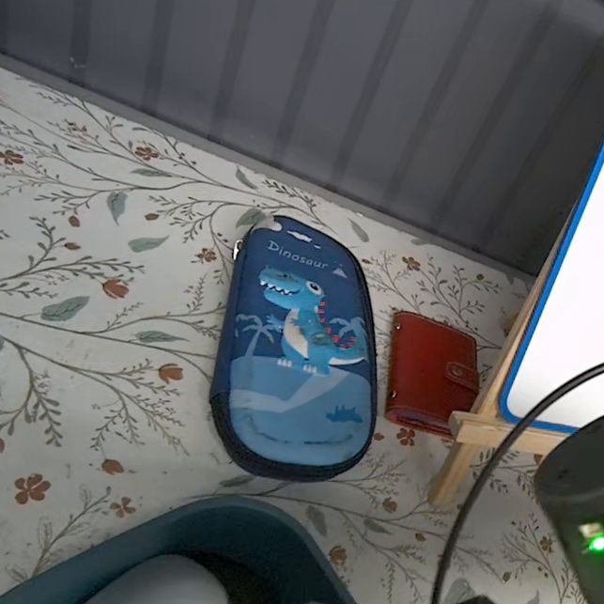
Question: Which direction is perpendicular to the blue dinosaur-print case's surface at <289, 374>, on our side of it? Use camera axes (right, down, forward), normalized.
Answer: x=0.21, y=-0.62, z=-0.76

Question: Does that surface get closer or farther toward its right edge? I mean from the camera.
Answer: Farther.

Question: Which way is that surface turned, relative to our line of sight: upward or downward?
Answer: Upward.

